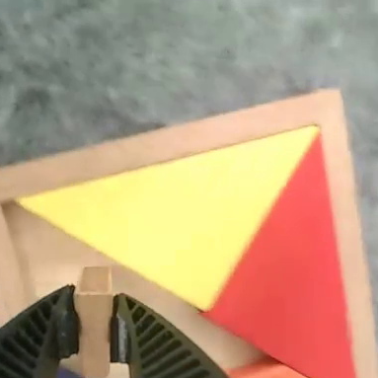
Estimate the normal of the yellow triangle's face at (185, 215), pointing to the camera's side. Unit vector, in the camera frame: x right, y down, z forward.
x=0.32, y=0.02, z=-0.95
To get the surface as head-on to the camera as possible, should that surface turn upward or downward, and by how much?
Turn it up by 5°
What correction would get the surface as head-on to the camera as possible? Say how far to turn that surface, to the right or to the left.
Turn it left by 18°
